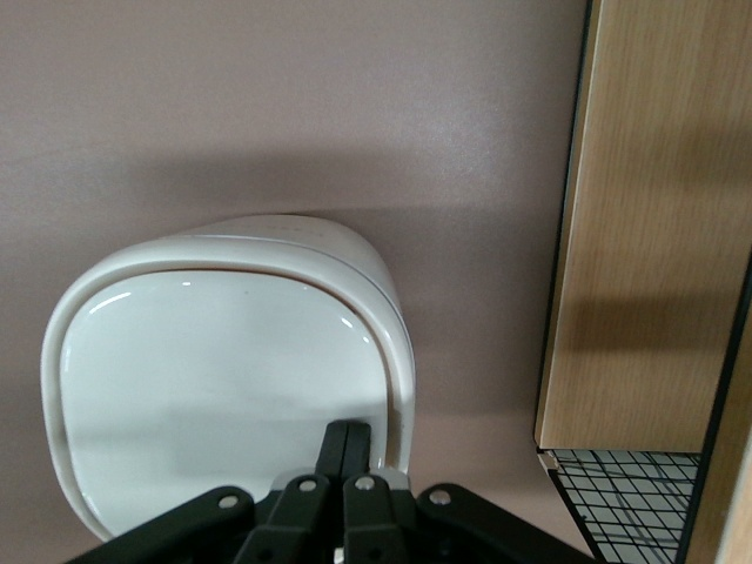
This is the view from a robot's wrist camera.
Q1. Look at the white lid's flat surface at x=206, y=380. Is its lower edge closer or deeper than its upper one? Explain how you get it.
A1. Normal (right, down, forward): (0.01, 0.24, -0.97)
Result: deeper

